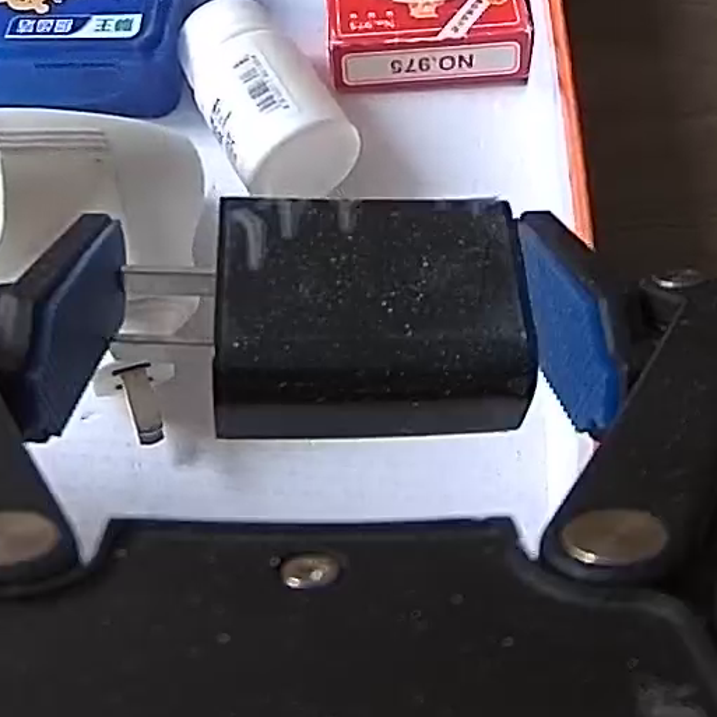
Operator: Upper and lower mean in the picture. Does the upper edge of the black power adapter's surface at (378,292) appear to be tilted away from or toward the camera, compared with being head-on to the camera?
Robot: away
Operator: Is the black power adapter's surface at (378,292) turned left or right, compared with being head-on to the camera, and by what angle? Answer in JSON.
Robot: {"direction": "right", "degrees": 4}
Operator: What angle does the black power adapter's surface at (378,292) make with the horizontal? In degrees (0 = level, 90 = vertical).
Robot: 5 degrees
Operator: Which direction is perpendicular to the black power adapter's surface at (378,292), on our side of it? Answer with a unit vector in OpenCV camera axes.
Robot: (0.05, -0.45, -0.89)
